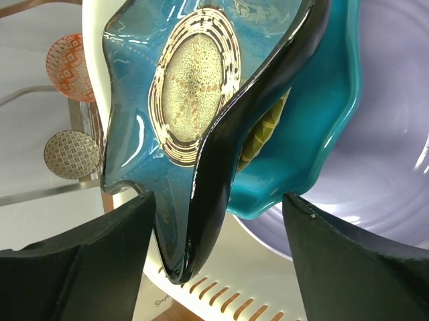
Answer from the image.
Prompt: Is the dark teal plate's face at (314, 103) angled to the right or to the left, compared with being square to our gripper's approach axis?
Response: left

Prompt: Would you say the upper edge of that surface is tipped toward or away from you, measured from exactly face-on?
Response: toward

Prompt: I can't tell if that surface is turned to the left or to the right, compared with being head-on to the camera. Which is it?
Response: left

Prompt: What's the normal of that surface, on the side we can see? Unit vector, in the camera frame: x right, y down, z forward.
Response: x=-0.61, y=0.34, z=-0.71

